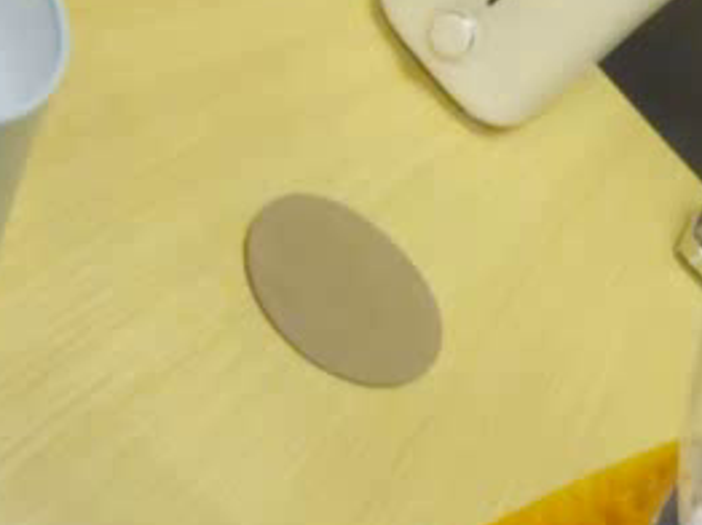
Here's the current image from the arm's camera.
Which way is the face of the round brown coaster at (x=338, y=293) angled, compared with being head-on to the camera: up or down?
up
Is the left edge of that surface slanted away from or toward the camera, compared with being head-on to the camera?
toward
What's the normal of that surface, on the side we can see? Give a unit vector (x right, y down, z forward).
[0.53, -0.54, -0.66]
